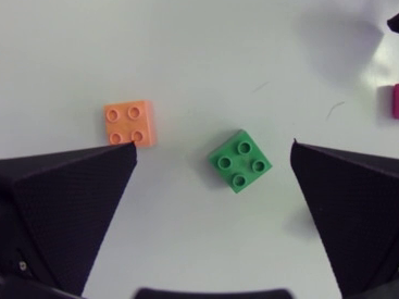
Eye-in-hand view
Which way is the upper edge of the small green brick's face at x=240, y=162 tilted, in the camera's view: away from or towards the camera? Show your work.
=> Normal (right, down, forward): (-0.06, 0.16, -0.99)
Result: Towards.
